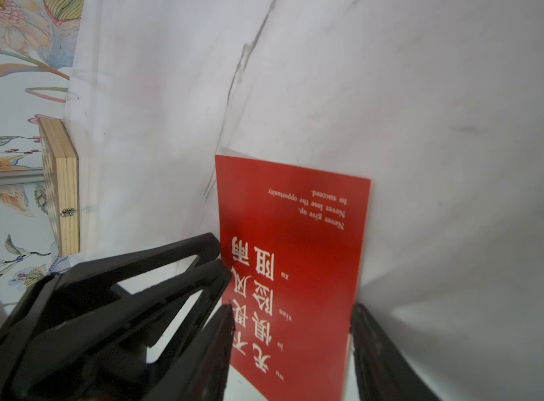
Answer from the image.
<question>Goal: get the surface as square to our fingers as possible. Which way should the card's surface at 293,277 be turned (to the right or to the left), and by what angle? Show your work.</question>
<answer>Normal (right, down, forward): x=-0.65, y=0.16, z=-0.74
Fingers: x=0.08, y=-0.47, z=0.88
Result: Turn it right by 37°.</answer>
